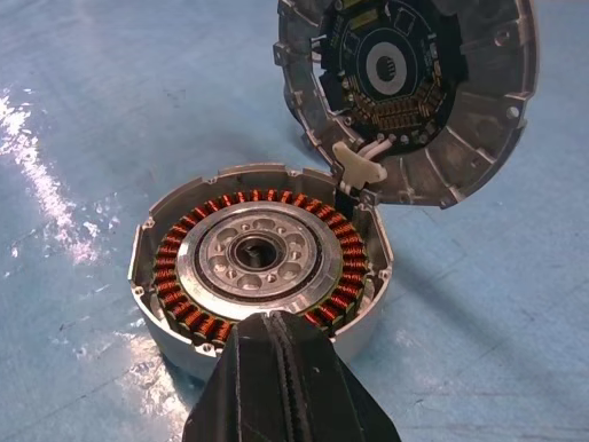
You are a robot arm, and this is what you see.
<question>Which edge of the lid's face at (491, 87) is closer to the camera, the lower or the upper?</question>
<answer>the upper edge</answer>
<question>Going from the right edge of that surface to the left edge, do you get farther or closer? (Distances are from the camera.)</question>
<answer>farther</answer>
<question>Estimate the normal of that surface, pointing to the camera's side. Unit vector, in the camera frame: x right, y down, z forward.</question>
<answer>[-0.79, 0.38, -0.47]</answer>
